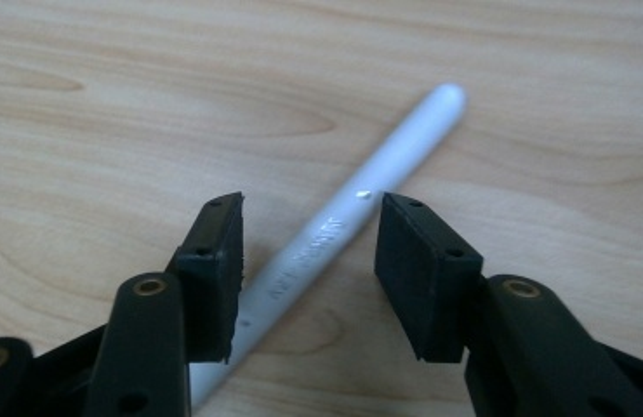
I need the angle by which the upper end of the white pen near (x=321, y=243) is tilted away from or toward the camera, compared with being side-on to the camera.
11 degrees away from the camera
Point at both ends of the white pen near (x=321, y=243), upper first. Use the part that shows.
(x=455, y=84) and (x=188, y=400)
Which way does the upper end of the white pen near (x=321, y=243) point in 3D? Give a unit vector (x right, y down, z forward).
(0.63, -0.74, 0.22)
